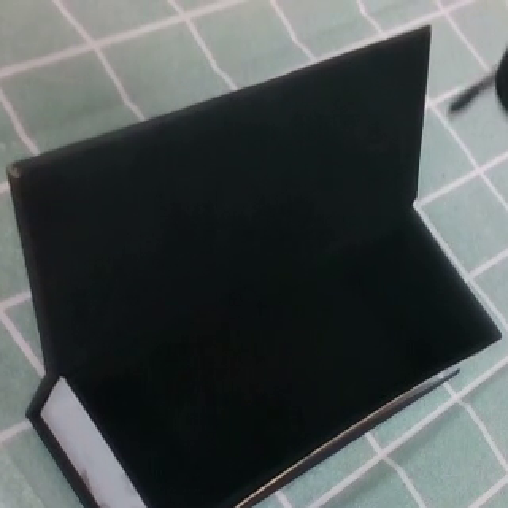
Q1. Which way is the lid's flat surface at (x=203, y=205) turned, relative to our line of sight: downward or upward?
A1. down

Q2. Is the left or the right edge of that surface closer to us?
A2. left

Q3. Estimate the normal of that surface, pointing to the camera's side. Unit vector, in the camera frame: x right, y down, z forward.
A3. x=0.64, y=0.46, z=-0.61

